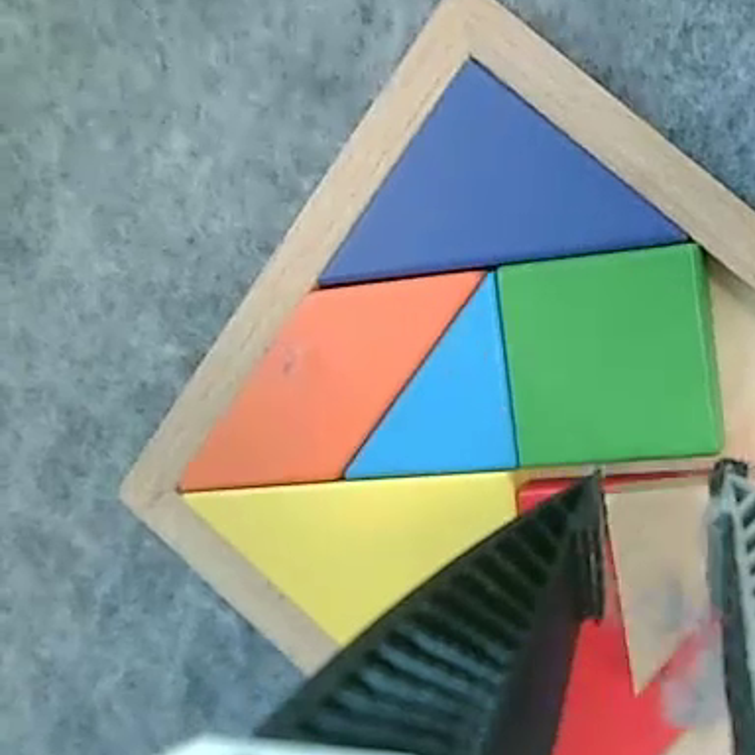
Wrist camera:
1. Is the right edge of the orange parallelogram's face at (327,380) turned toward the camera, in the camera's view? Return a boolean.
true
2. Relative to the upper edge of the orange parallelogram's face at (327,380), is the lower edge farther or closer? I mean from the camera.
farther
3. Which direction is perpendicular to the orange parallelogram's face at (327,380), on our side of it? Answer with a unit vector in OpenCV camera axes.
x=-0.49, y=0.12, z=-0.86
